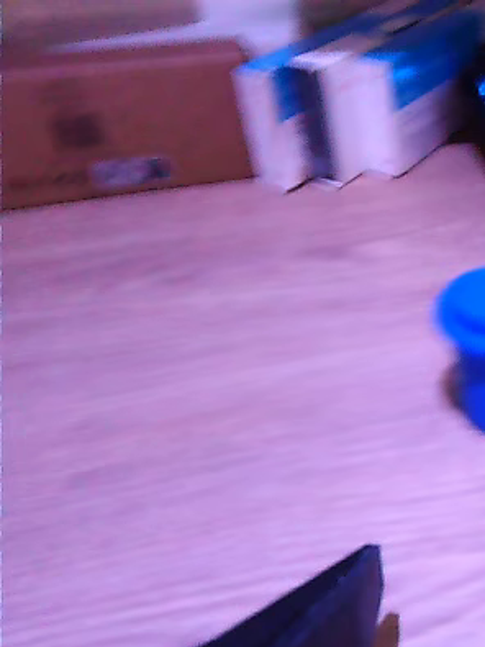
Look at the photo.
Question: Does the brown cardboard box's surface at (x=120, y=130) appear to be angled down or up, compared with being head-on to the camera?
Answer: down

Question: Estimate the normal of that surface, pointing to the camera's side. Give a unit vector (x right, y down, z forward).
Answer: [0.09, 0.54, -0.83]

